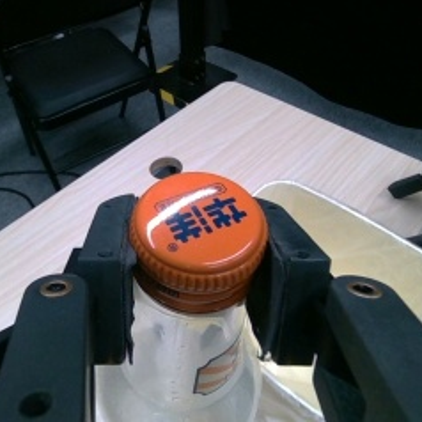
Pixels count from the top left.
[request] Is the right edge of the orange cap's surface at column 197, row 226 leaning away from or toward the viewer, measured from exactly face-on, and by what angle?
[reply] Away by 4 degrees
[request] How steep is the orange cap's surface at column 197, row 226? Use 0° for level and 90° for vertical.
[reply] 6 degrees
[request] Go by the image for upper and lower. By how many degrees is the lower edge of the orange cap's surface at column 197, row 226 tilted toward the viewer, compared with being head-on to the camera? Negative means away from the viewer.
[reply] 42
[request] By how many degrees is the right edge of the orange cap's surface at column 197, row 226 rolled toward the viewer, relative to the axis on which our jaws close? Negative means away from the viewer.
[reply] 2
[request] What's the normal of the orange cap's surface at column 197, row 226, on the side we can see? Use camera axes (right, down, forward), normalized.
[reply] (0.07, -0.69, -0.72)
